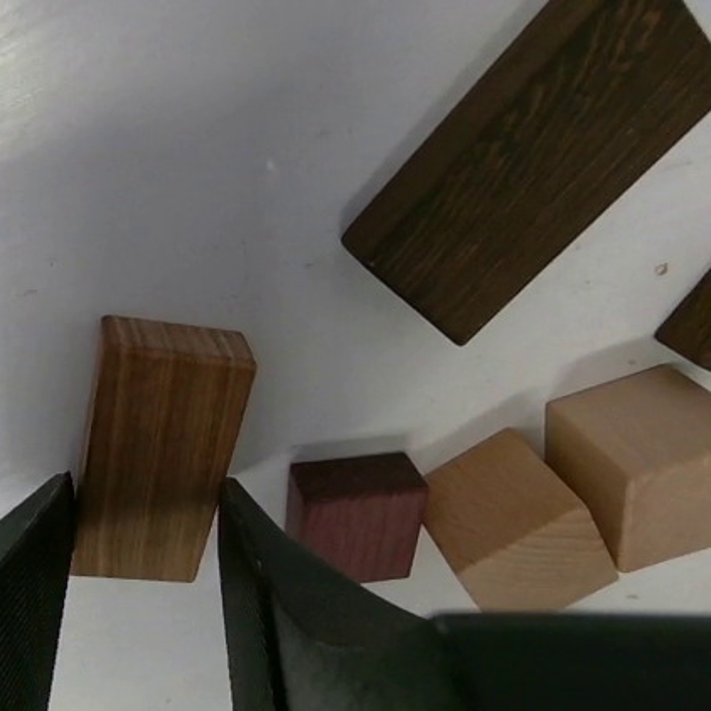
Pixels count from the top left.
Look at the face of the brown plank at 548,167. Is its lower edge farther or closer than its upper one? farther
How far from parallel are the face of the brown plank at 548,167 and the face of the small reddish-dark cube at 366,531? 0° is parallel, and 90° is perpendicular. 1 degree
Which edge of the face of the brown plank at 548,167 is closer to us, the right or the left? the left edge
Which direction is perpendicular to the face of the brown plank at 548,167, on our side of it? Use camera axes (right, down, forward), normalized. [0.31, 0.46, -0.83]
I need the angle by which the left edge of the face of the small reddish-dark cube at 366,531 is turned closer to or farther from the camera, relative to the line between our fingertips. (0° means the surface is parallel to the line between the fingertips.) 6 degrees closer to the camera
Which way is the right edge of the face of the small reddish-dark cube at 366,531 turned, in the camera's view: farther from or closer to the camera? farther from the camera
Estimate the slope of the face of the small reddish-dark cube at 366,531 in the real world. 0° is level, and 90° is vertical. 1 degree
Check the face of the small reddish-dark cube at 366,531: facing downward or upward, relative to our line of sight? downward
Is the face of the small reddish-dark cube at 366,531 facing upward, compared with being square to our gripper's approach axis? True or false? true
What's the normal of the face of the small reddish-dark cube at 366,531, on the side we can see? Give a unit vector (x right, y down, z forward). [0.32, 0.46, -0.83]
